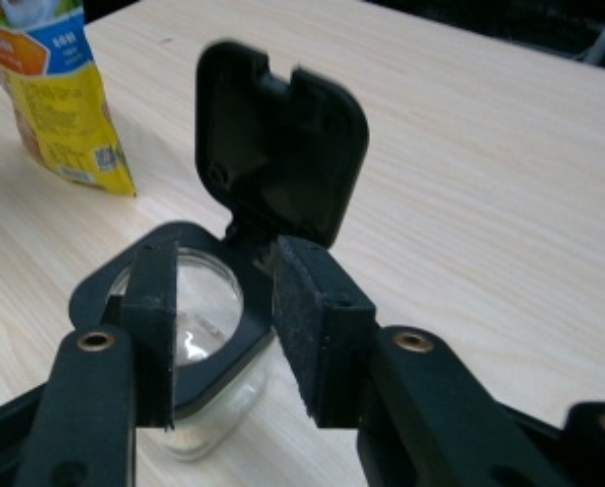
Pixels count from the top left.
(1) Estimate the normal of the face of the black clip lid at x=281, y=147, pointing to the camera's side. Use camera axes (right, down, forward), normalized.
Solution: x=-0.59, y=0.50, z=-0.63
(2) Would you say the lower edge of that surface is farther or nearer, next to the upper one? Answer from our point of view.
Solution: Farther.
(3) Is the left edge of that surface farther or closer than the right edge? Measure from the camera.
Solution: Farther.
